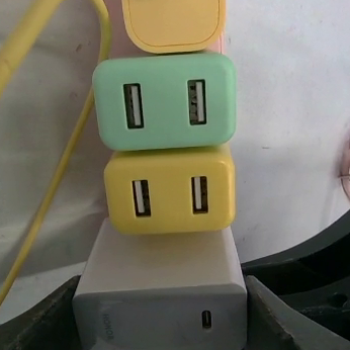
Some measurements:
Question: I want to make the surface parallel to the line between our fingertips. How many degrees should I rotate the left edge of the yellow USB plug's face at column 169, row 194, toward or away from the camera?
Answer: turn it 2 degrees toward the camera

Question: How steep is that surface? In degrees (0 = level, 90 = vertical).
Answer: 49 degrees

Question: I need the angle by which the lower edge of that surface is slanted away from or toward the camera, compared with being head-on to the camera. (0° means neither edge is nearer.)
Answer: 20 degrees away

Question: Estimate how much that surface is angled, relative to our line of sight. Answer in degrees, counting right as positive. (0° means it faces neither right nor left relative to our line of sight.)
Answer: -4

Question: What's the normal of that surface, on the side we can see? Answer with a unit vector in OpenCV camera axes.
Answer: x=-0.05, y=0.29, z=-0.96

